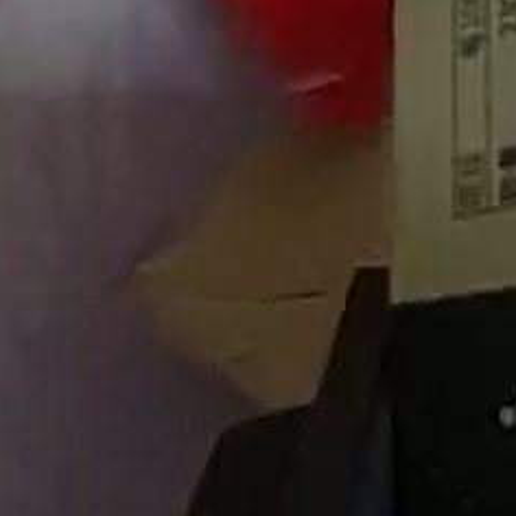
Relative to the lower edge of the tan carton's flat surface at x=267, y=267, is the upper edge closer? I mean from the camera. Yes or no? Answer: no
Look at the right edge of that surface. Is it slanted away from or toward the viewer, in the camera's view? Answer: toward the viewer
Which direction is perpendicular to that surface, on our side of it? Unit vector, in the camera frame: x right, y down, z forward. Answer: (-0.29, -0.26, -0.92)
